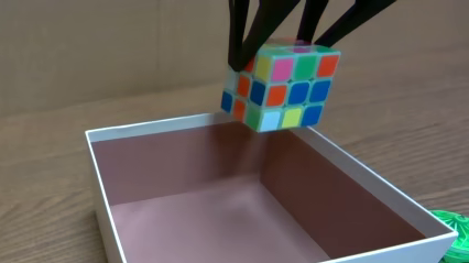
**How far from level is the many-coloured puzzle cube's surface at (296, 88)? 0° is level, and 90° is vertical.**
86 degrees

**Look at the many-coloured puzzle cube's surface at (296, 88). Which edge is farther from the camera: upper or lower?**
lower

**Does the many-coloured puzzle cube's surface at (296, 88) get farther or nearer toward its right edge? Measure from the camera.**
farther

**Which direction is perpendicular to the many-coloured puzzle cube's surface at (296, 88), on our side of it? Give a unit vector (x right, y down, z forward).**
(0.46, 0.39, -0.80)

